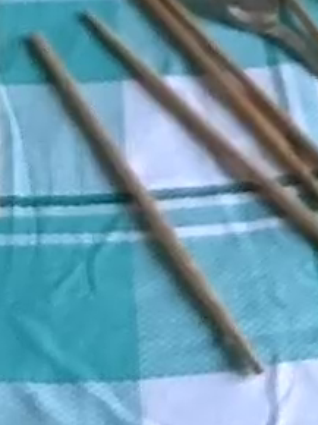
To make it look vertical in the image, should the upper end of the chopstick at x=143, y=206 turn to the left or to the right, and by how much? turn it 34° right
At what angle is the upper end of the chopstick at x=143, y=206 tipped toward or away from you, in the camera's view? 37° away
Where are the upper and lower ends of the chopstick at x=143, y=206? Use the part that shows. x=31, y=34 and x=257, y=373
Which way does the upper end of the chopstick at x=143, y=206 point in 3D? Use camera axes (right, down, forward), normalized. (-0.46, -0.69, 0.56)
